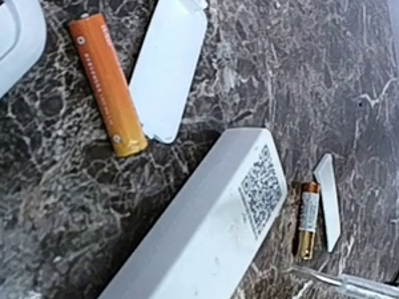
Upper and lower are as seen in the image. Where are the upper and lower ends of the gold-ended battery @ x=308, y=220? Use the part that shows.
x=311, y=182 and x=304, y=259
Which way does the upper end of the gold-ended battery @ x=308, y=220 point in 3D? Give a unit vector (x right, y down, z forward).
x=0.08, y=-0.98, z=0.20
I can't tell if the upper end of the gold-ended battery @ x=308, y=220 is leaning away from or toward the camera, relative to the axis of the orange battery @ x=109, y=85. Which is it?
Away from the camera
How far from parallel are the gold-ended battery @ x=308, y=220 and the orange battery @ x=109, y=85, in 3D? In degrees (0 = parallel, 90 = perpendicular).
36 degrees
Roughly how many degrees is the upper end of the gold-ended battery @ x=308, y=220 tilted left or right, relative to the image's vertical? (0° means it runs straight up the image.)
Right by 5 degrees
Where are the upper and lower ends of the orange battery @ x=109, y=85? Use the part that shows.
x=83, y=17 and x=133, y=154
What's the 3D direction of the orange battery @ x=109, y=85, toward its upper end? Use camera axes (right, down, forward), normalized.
x=-0.24, y=-0.92, z=-0.32
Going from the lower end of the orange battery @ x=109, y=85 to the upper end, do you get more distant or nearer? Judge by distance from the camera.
Nearer
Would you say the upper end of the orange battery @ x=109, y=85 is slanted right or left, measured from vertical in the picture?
Left
